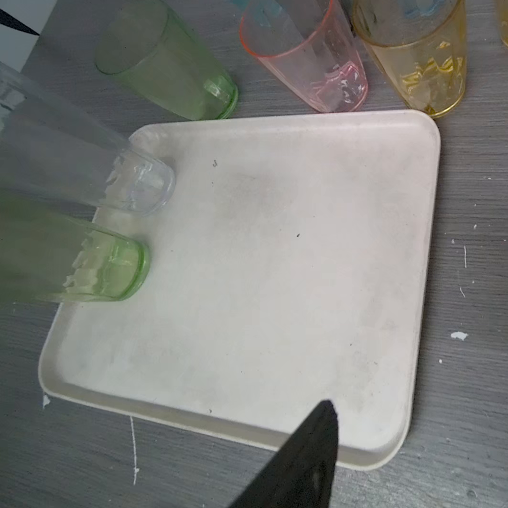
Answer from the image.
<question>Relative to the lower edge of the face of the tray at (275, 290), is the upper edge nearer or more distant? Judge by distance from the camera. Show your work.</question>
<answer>Normal (right, down, forward): x=-0.66, y=-0.24, z=-0.71
Result: More distant.</answer>
